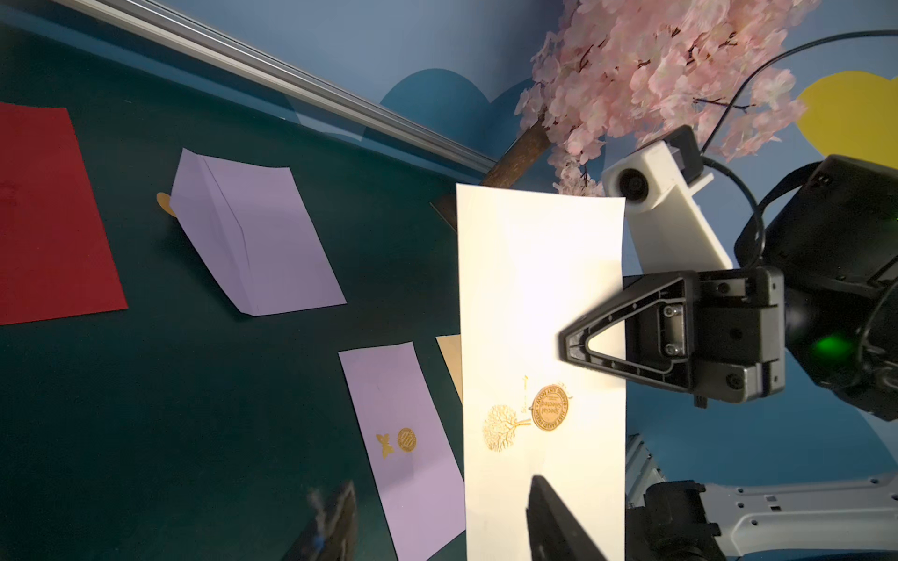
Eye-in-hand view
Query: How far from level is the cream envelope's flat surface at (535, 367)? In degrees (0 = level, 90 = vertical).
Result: 40 degrees.
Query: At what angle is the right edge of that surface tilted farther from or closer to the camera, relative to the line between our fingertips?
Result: 18 degrees farther.
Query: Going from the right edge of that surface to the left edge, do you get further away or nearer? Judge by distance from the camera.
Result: Nearer.
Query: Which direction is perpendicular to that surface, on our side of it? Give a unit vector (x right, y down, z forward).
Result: [0.33, -0.05, -0.94]
